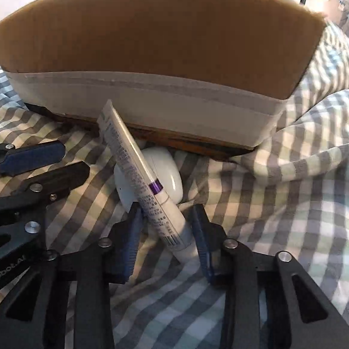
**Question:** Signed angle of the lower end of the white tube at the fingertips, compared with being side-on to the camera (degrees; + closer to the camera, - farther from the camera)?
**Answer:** -7

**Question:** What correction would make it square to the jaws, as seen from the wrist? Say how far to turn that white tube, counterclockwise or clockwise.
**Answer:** turn it CW by 31°

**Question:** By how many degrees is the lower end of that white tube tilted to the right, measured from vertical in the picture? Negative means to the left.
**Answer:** 31

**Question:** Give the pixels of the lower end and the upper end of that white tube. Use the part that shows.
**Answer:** (192, 258) and (100, 104)

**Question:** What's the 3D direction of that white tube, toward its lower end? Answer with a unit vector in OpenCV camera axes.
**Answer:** [0.50, 0.86, 0.13]

